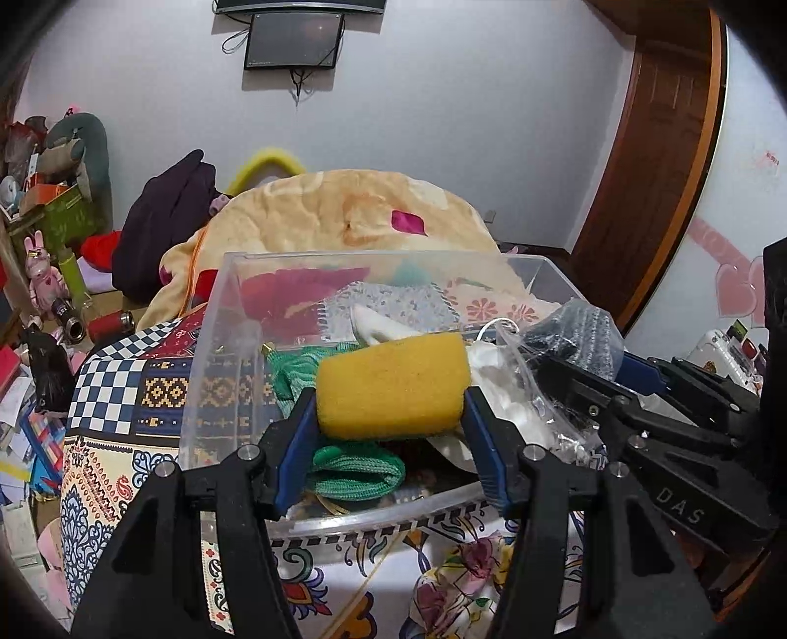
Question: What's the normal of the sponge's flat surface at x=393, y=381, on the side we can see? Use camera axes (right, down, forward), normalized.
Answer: x=0.07, y=-0.49, z=-0.87

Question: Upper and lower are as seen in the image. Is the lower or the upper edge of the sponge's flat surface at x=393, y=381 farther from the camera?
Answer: upper

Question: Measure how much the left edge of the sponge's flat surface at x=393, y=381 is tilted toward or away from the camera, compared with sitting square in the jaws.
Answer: toward by 3 deg

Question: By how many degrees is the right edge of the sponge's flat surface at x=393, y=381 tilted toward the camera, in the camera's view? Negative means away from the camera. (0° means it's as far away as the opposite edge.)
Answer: -4

